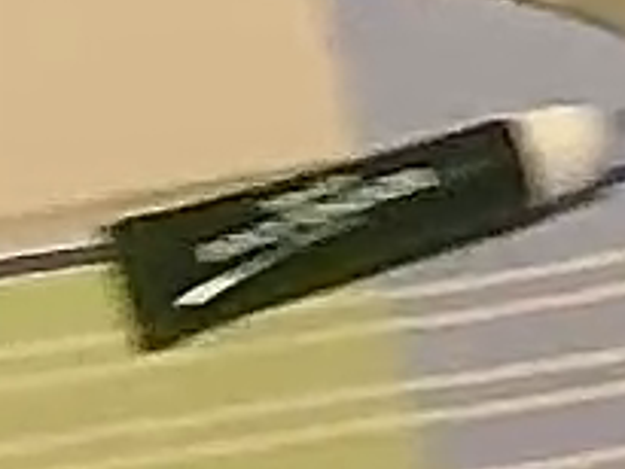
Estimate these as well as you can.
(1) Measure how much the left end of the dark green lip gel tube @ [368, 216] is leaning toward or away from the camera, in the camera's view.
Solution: 6° toward
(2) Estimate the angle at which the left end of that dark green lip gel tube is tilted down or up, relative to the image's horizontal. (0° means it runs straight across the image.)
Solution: 18° down
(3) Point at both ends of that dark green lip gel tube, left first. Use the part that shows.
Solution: [123, 294] and [613, 137]
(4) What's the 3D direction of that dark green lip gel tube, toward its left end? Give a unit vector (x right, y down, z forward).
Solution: (-0.95, 0.30, -0.08)
